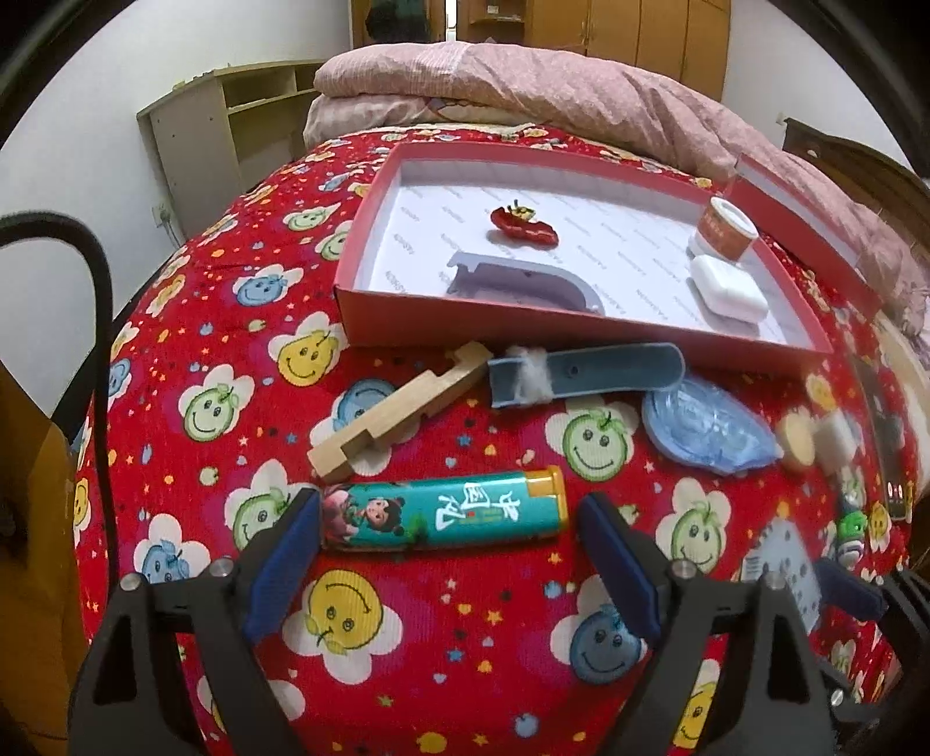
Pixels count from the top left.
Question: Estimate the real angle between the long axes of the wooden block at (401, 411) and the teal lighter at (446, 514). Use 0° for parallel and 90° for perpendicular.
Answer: 31°

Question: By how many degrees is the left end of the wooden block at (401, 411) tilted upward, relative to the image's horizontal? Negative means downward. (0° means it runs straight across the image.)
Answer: -32

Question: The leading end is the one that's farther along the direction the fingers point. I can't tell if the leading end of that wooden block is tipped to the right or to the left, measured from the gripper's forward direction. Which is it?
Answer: Right

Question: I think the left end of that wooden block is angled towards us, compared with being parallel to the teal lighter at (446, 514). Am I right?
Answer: Yes

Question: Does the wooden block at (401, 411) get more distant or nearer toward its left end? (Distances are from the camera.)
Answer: Nearer

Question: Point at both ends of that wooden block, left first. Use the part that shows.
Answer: (310, 468) and (492, 355)

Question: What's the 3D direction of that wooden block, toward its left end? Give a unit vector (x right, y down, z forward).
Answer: [-0.79, 0.49, -0.36]

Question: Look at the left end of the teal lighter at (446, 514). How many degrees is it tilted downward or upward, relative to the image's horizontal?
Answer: Down by 5°

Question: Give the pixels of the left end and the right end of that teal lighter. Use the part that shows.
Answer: (325, 519) and (566, 499)

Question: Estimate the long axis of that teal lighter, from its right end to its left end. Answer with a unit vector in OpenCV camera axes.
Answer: [-0.99, 0.08, -0.07]

